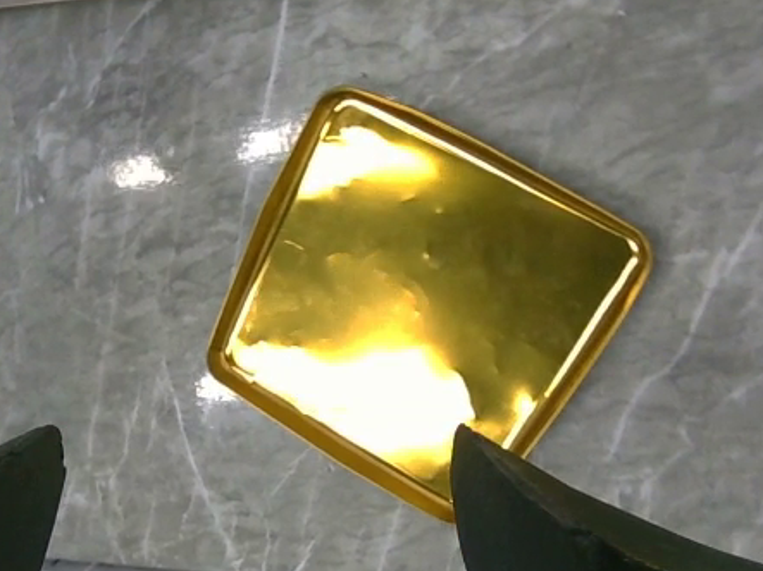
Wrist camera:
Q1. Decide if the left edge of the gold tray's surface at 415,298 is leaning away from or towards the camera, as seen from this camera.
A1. Away

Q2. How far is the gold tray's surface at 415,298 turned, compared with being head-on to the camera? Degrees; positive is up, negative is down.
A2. -10

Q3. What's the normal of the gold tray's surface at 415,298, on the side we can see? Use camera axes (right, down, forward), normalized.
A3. [-0.24, 0.15, -0.96]

